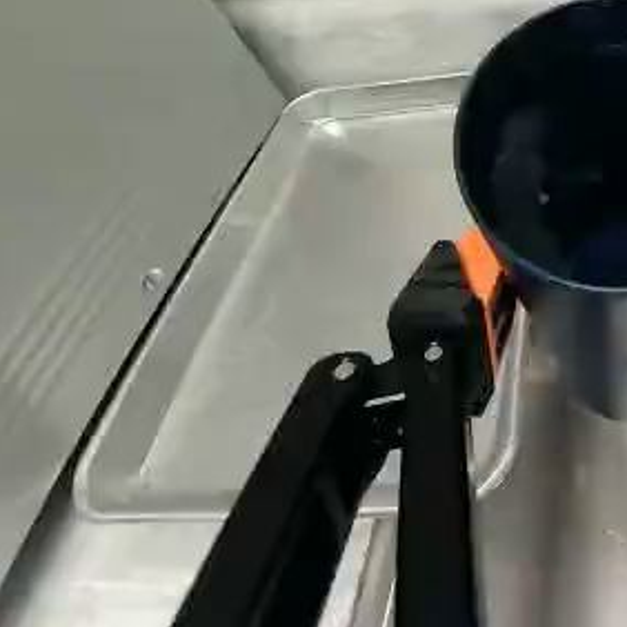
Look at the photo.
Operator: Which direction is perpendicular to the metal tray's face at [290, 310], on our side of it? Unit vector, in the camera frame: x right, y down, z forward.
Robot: x=-0.45, y=-0.48, z=-0.75
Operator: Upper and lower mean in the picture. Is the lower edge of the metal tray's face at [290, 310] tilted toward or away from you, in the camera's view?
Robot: toward
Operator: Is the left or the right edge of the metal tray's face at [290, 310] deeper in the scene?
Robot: left
